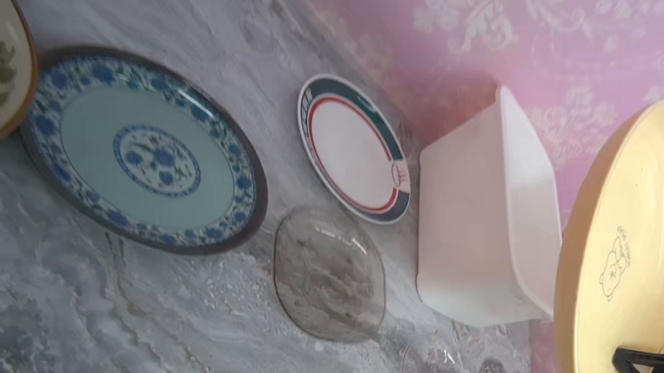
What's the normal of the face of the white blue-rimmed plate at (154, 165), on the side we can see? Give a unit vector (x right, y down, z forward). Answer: x=0.64, y=-0.36, z=-0.68
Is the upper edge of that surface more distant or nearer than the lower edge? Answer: More distant.
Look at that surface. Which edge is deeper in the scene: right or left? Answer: Right.
